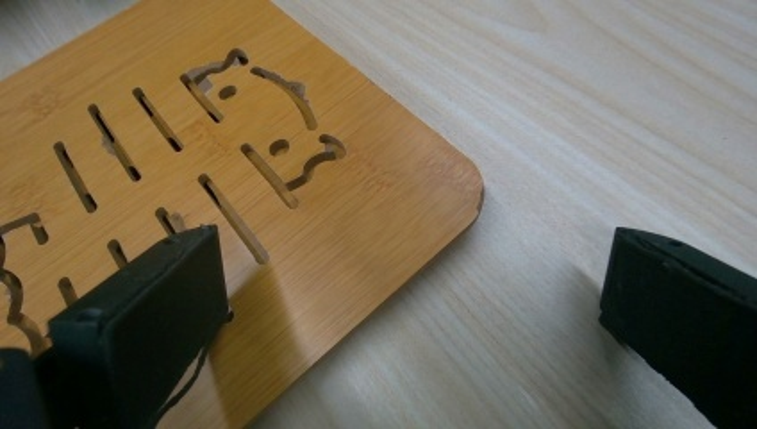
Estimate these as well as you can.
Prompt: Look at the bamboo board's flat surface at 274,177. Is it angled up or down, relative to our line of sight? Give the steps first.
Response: Normal (right, down, forward): x=-0.10, y=-0.39, z=-0.92
Result: up

